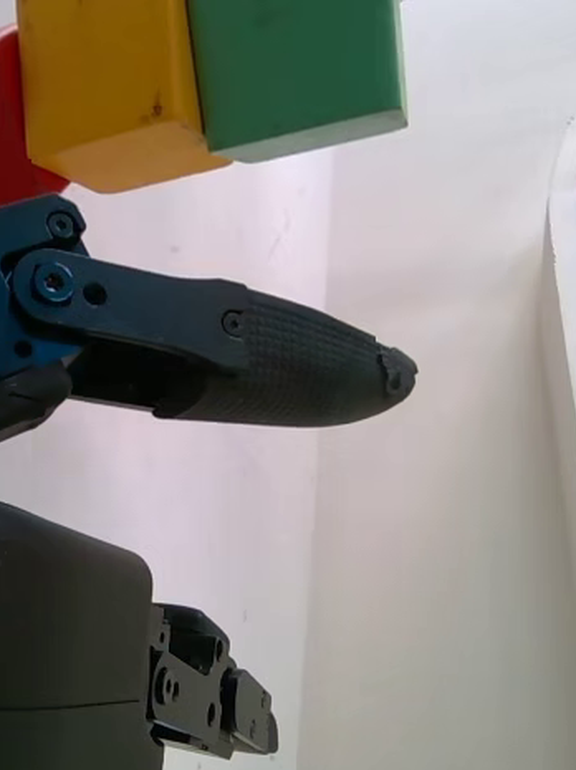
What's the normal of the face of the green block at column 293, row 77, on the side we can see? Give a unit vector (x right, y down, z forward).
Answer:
(-0.09, 0.18, -0.98)
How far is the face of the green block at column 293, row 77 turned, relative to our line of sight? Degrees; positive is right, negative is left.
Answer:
-6
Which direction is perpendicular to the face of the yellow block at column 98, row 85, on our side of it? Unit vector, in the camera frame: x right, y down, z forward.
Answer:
(-0.17, 0.03, -0.99)
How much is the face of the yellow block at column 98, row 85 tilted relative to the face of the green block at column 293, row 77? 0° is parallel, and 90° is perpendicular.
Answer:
10°
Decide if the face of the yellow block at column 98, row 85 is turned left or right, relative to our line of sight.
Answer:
Left
